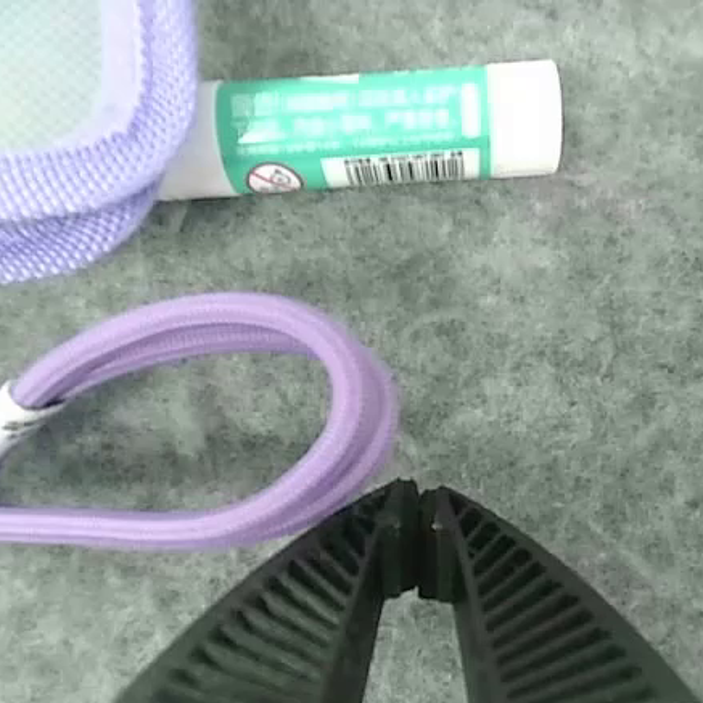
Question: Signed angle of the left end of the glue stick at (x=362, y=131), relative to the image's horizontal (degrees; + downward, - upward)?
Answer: 5

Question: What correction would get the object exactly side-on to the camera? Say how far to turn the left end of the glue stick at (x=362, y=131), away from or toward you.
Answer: Turn it toward me by 8 degrees.

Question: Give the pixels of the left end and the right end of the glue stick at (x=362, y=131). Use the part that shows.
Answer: (x=148, y=148) and (x=563, y=115)

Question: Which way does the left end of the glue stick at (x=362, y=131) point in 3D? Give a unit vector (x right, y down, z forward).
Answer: (-0.98, 0.08, 0.17)

